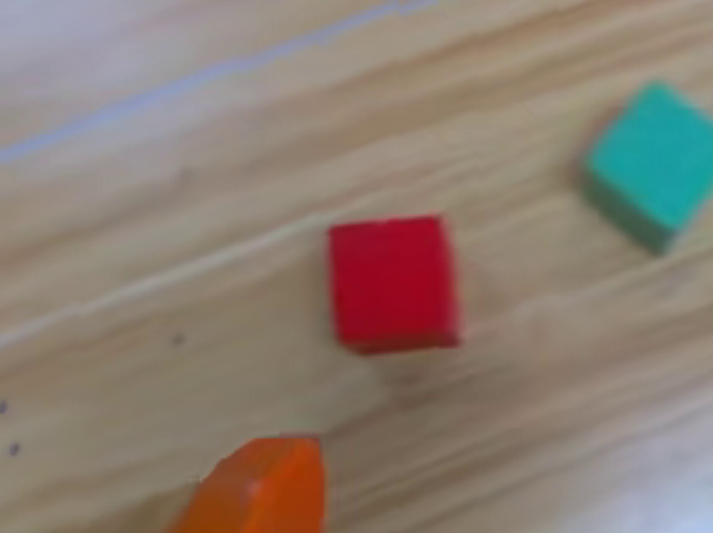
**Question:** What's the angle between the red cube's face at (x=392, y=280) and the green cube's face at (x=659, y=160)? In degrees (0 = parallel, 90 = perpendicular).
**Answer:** 1°

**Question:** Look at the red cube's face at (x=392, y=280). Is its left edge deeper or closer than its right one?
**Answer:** Deeper

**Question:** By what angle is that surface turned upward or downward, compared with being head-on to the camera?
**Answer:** 12° up

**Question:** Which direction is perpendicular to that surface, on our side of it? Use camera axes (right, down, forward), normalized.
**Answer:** x=-0.17, y=-0.22, z=-0.96

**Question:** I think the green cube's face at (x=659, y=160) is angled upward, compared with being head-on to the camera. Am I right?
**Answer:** Yes

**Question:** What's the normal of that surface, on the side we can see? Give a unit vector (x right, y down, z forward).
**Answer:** x=-0.16, y=-0.24, z=-0.96

